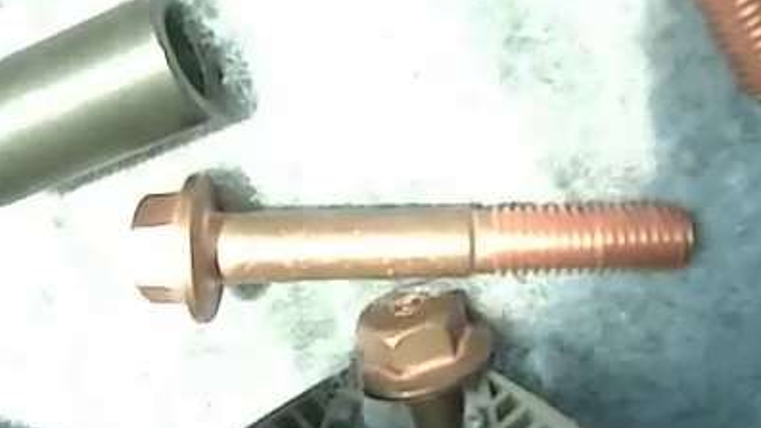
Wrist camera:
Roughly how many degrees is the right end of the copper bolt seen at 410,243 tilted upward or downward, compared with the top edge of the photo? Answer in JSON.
{"direction": "up", "degrees": 2}
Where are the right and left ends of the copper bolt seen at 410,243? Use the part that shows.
692,234 and 131,253
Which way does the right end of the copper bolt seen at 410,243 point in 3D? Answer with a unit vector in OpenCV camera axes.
(1.00, -0.03, -0.01)
